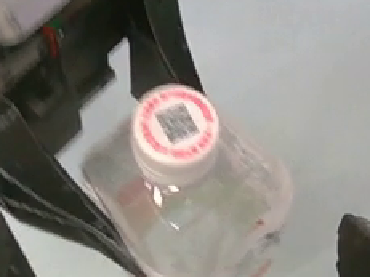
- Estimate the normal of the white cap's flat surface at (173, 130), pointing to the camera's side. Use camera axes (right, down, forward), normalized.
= [0.04, -0.38, -0.92]
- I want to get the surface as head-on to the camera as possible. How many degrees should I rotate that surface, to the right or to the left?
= Turn it left by 2°
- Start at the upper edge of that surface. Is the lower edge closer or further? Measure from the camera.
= Closer
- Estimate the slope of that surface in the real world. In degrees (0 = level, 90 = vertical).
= 16°
